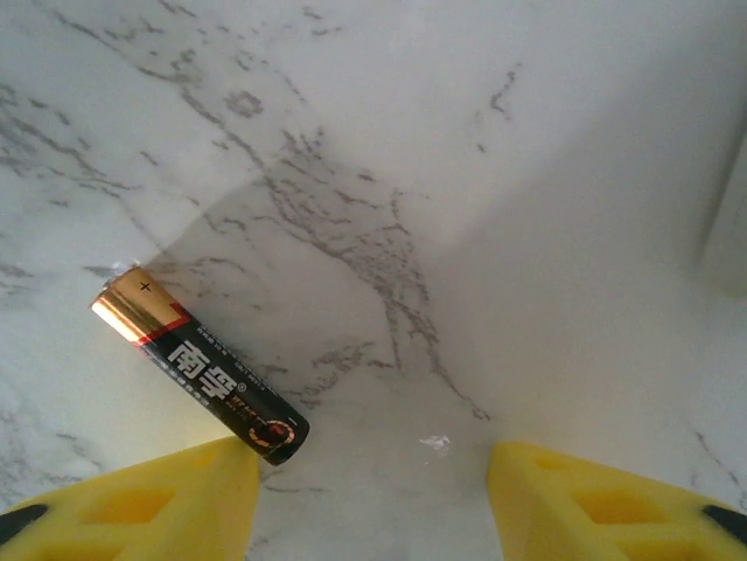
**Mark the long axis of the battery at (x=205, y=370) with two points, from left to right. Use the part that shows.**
(x=109, y=282) and (x=295, y=452)

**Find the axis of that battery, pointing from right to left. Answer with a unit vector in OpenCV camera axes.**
[-0.68, -0.71, -0.18]

